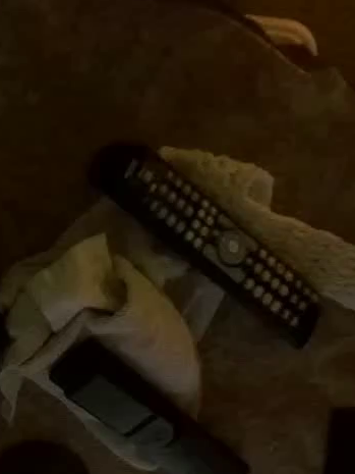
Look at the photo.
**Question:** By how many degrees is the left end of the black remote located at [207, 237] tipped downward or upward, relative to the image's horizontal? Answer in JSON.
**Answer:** {"direction": "up", "degrees": 39}

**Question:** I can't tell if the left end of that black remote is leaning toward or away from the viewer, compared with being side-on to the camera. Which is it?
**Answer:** toward

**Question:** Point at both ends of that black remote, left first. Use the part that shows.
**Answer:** [100, 150] and [319, 329]

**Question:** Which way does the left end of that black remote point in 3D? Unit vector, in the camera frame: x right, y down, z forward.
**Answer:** [-0.73, -0.60, -0.33]

